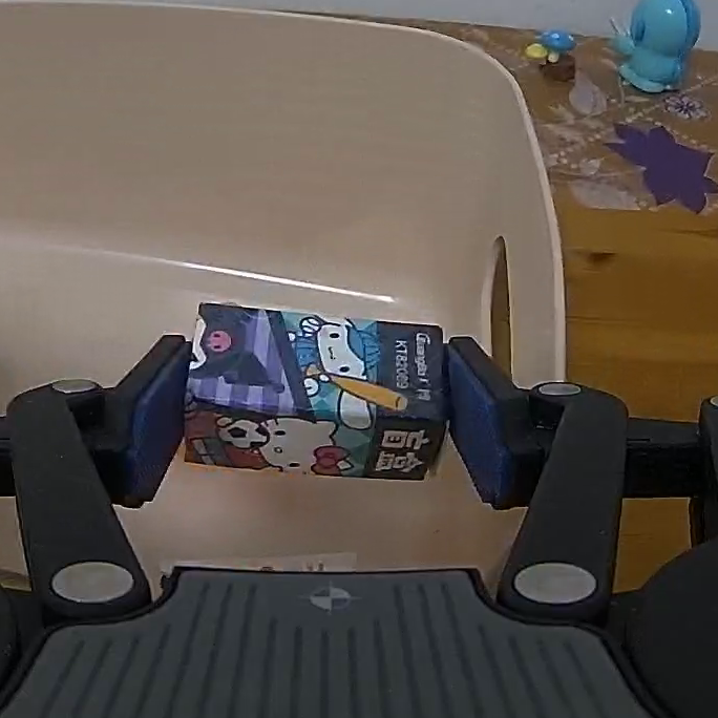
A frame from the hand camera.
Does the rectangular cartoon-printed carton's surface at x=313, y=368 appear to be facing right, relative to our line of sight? Yes
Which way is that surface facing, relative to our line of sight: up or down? Up
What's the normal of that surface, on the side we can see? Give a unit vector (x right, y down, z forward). (0.17, -0.57, -0.80)
